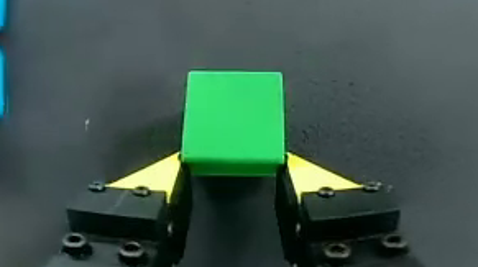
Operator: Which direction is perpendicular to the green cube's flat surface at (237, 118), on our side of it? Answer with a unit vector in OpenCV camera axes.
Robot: x=-0.03, y=-0.26, z=-0.97
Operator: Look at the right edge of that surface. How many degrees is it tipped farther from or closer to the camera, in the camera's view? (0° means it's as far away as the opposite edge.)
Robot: 2 degrees closer to the camera
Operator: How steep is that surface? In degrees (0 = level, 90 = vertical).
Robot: 6 degrees
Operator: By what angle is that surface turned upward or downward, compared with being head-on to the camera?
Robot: 17 degrees upward
